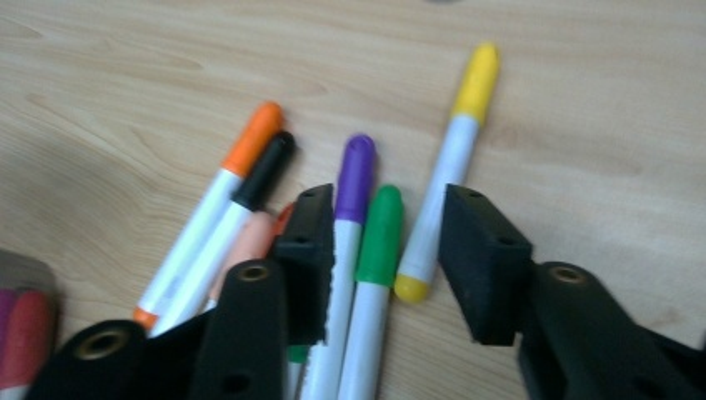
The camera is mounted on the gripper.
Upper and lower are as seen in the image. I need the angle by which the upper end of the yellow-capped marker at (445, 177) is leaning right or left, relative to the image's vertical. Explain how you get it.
Ends: upper (491, 44); lower (403, 299)
Result: Right by 19°
